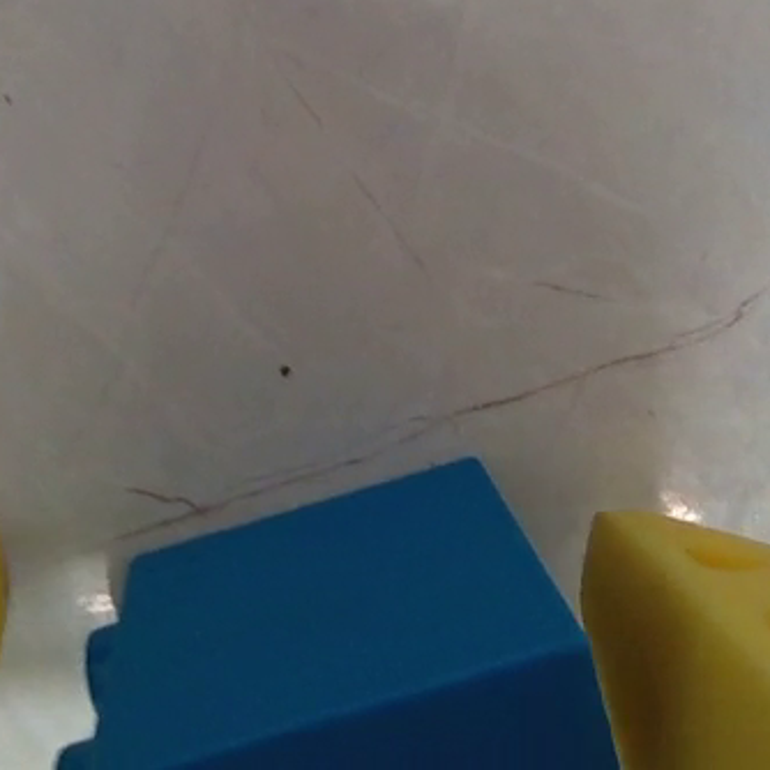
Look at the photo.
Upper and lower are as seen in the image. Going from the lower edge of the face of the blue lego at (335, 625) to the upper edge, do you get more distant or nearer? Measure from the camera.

more distant

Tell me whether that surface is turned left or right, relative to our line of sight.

left

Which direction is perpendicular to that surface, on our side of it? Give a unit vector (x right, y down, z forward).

(-0.21, -0.90, -0.39)

